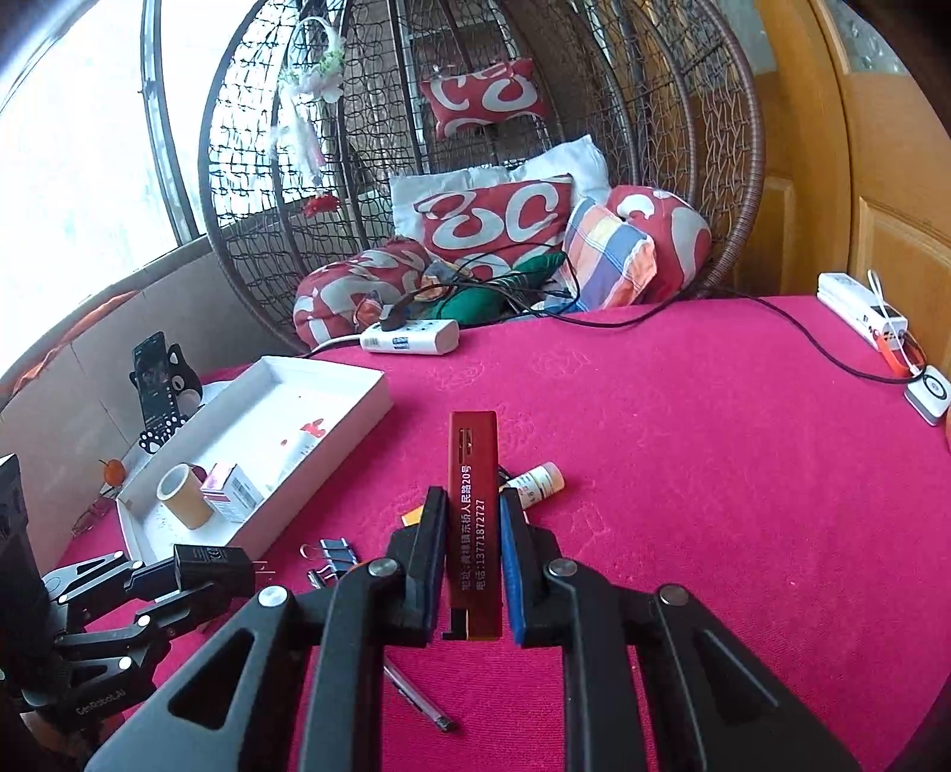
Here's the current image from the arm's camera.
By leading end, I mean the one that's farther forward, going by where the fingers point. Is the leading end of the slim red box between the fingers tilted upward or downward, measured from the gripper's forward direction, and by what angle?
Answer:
upward by 43°
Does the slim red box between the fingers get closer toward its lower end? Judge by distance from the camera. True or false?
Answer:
true
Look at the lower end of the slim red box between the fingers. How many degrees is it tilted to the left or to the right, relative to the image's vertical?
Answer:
to the right by 1°
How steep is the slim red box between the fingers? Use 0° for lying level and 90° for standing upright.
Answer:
21°
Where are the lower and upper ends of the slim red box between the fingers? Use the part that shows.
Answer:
(475, 641) and (473, 410)
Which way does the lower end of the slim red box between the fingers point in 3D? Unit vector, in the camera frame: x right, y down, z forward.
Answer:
[0.01, 0.83, -0.56]
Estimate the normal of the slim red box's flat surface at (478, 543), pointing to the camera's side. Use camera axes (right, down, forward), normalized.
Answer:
[-0.05, -0.55, -0.84]
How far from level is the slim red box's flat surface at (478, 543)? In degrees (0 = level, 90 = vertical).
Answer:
25°
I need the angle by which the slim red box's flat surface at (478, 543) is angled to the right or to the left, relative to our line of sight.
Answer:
to the left by 2°
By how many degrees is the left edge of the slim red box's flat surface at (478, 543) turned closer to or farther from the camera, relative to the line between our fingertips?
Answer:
farther from the camera by 3°
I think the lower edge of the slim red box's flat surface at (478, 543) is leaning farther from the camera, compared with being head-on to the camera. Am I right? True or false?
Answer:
false
